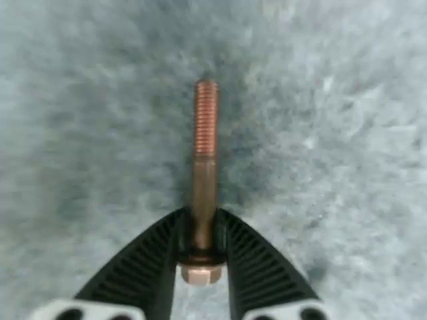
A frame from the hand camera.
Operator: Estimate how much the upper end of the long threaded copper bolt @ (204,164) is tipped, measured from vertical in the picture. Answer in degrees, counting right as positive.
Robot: 2
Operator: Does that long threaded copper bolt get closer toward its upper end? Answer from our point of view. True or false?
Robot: false
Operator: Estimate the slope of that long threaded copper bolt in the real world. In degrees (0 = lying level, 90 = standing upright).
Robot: 11°
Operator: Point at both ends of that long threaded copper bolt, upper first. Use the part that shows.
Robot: (207,80) and (201,248)
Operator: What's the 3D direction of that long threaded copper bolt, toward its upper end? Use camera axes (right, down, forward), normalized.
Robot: [0.03, -0.98, 0.21]
